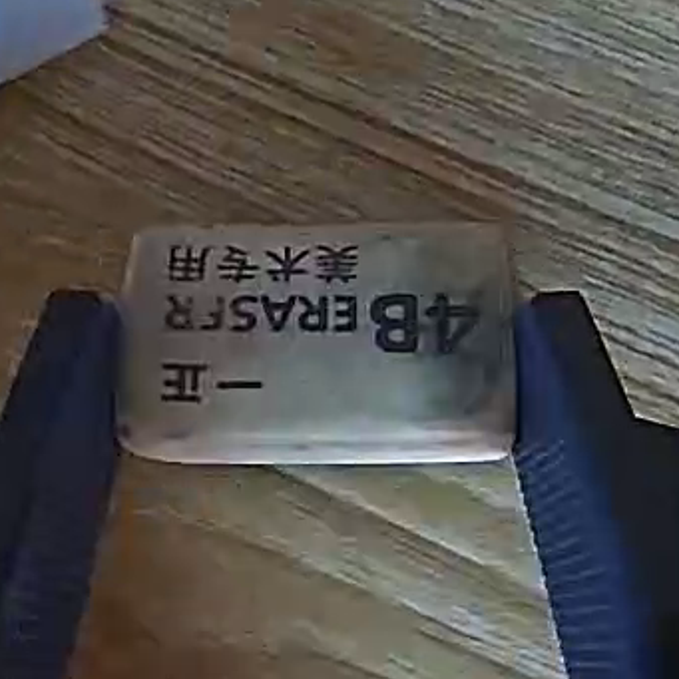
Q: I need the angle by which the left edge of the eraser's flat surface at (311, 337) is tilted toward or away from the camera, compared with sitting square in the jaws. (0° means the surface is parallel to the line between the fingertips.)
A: 2 degrees away
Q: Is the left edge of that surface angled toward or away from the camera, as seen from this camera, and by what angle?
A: 2 degrees away
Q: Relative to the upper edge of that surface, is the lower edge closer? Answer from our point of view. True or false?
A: true
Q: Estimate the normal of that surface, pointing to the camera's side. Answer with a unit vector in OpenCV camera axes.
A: [-0.01, -0.33, -0.94]
